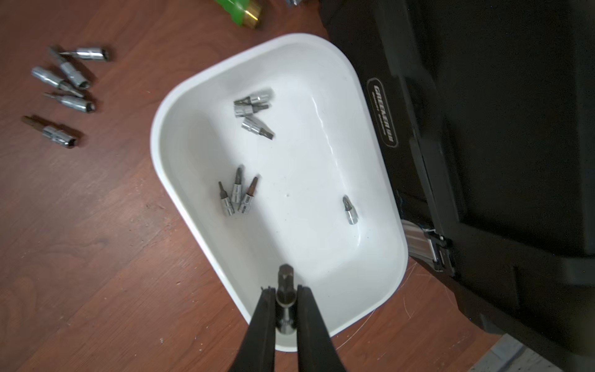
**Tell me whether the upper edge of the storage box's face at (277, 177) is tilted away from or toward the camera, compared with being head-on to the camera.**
toward

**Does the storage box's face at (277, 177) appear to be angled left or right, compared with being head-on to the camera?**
right

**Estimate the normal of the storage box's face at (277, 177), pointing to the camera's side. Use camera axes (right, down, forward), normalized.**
[0.25, 0.24, -0.94]

